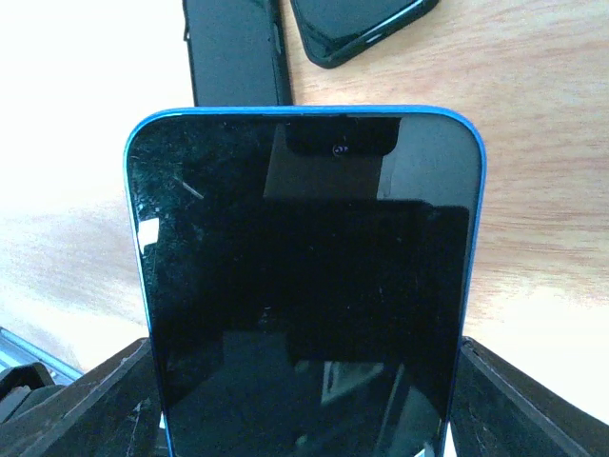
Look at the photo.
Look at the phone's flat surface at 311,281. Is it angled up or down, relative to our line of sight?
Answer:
Down.
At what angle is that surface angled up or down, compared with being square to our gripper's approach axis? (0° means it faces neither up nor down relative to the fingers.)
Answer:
12° up.
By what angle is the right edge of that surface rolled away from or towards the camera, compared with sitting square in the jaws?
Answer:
1° towards.
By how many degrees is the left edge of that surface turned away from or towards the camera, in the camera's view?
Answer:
1° away.
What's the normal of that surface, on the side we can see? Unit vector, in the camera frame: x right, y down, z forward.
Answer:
[-0.03, 0.24, -0.97]
